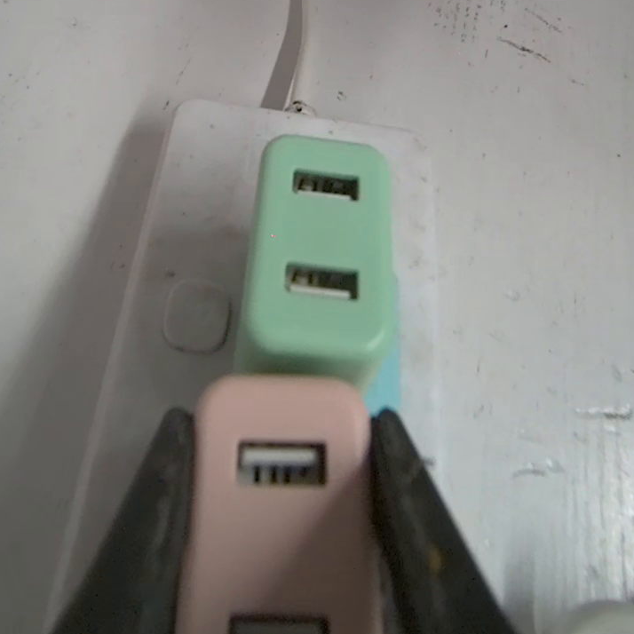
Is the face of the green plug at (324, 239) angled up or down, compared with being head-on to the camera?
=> Up.
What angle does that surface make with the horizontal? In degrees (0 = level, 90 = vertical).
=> 3°.
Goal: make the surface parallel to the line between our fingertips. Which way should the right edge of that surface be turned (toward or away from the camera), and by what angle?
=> Turn it toward the camera by 7°.
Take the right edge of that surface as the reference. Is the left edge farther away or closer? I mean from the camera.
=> Closer.
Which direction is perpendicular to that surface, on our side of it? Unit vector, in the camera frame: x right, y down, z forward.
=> (0.18, -0.34, -0.92)
